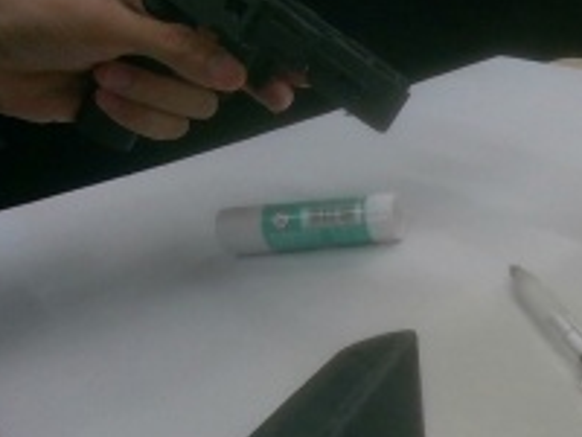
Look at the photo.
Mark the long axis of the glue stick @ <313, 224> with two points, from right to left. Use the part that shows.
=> <402, 217> and <216, 233>
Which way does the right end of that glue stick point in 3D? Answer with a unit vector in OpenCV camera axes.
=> [0.90, -0.11, -0.41]
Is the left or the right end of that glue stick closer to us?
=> right
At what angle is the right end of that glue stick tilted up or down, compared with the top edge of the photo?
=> 5 degrees up
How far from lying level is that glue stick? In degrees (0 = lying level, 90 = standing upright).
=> 1 degree
